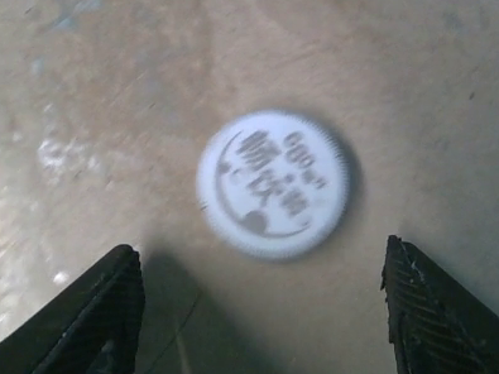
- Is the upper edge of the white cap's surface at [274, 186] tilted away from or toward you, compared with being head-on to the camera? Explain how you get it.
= Normal (right, down, forward): [-0.01, -0.14, -0.99]
Result: away from me
